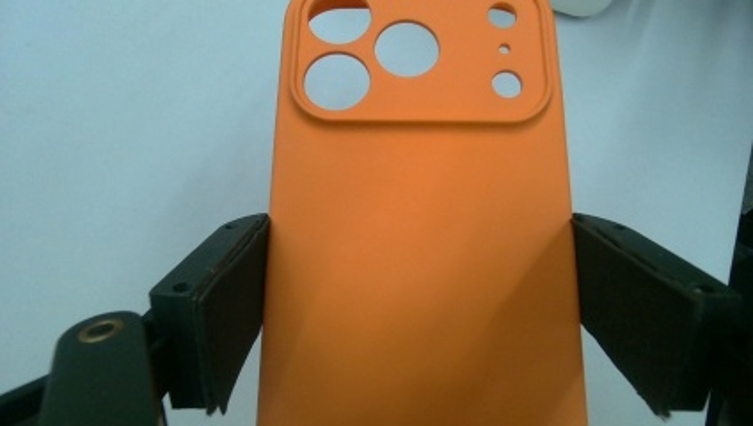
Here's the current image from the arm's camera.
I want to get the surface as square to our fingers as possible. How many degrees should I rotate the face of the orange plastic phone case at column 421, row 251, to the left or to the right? 0 deg
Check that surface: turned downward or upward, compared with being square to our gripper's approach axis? up
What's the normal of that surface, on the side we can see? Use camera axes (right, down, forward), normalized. [0.01, -0.17, -0.99]
